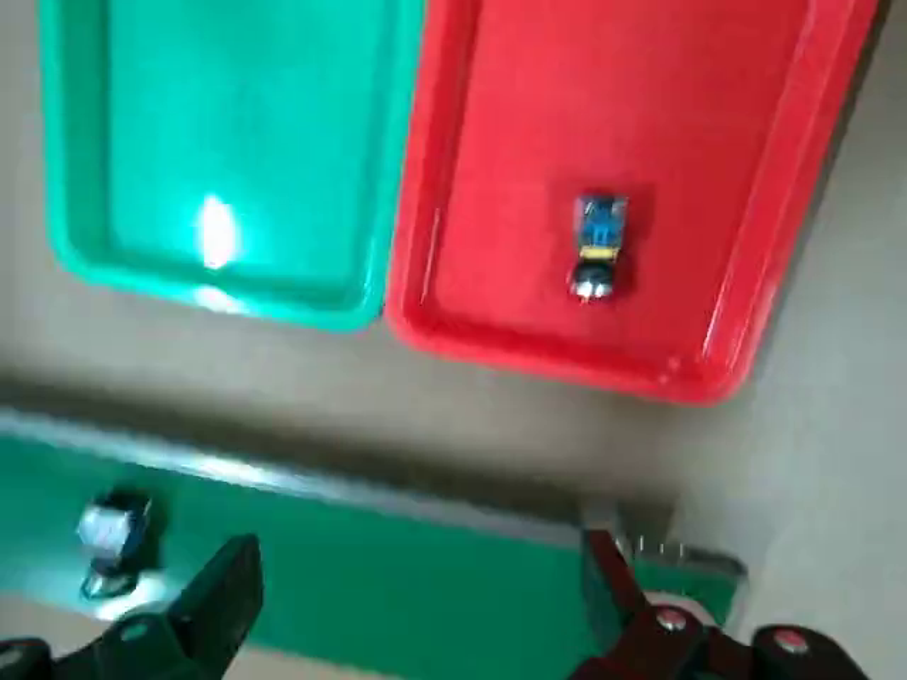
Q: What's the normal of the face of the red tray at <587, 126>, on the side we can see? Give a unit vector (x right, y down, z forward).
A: x=-0.11, y=0.25, z=-0.96
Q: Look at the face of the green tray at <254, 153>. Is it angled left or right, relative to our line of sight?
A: left
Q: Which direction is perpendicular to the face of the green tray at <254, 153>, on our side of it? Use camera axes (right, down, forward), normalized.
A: x=-0.12, y=0.25, z=-0.96
